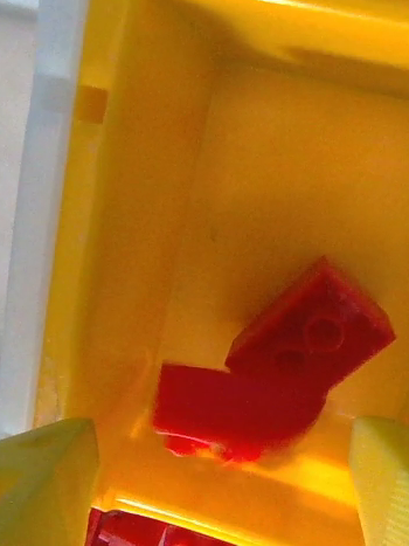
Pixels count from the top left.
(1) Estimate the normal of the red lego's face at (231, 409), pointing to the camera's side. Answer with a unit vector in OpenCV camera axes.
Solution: [-0.04, -0.49, -0.87]
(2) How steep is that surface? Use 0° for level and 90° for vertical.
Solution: 44°
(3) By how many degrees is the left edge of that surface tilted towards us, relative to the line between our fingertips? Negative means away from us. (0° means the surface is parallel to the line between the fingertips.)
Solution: 0
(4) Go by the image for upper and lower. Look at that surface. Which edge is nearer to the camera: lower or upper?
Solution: the lower edge
